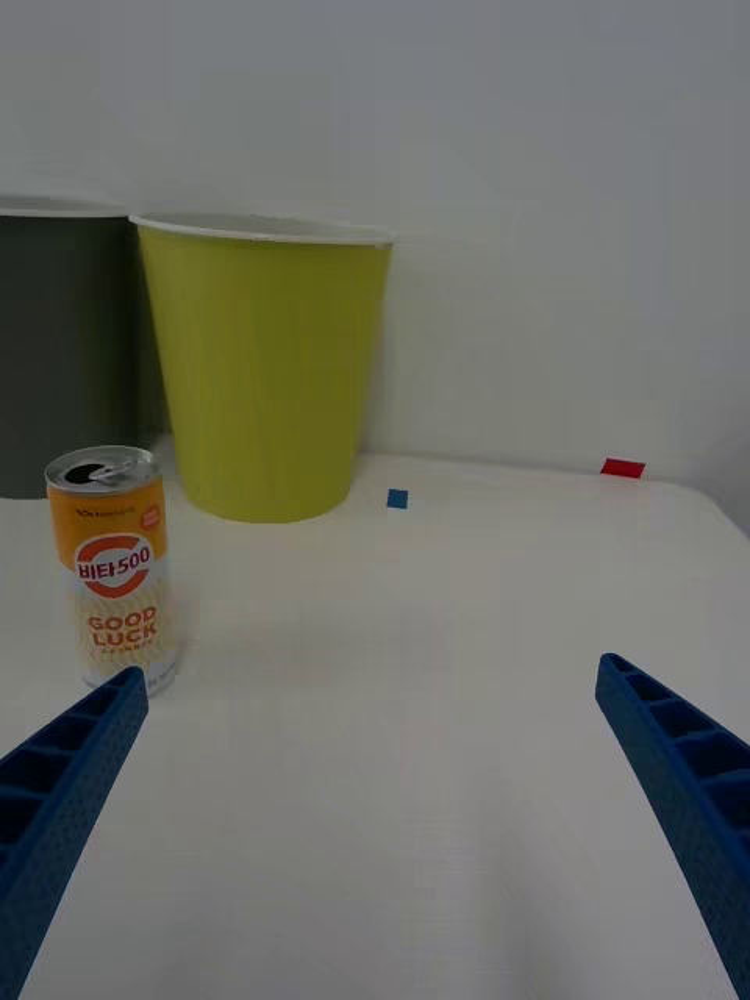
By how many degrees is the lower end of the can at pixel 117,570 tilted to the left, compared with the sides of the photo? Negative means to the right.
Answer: -6
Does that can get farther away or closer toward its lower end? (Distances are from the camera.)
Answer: farther away
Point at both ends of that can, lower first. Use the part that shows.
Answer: 132,697 and 103,446
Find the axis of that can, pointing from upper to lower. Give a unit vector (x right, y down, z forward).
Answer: x=-0.08, y=0.91, z=0.42
